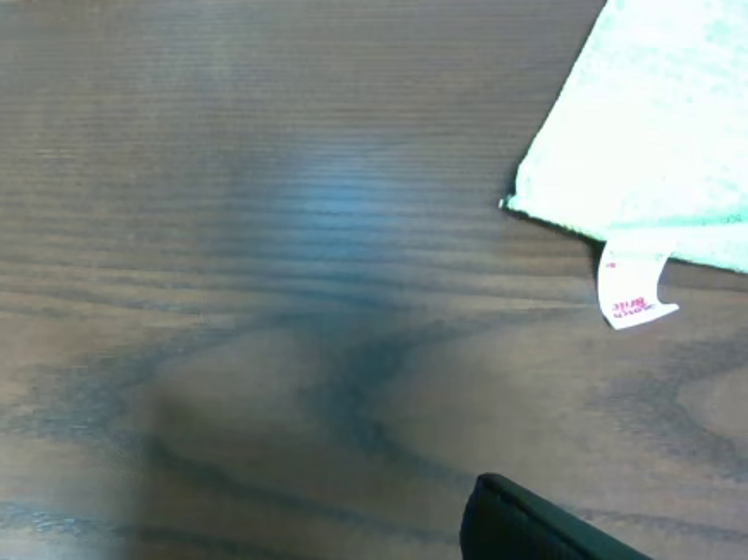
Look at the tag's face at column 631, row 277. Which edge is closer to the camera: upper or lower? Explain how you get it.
Normal (right, down, forward): (0.22, -0.40, -0.89)
Result: Lower

